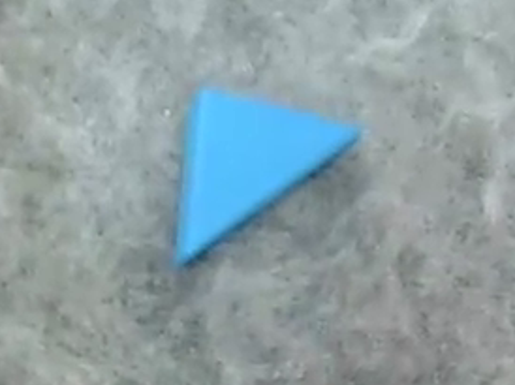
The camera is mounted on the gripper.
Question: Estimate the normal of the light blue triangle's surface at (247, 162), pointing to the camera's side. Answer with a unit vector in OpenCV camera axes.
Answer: (0.35, -0.33, -0.88)

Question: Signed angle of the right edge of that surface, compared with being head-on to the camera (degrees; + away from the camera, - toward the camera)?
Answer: 21

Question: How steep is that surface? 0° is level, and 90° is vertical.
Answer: 1 degree

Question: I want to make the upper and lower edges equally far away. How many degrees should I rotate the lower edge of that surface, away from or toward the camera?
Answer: turn it away from the camera by 22 degrees

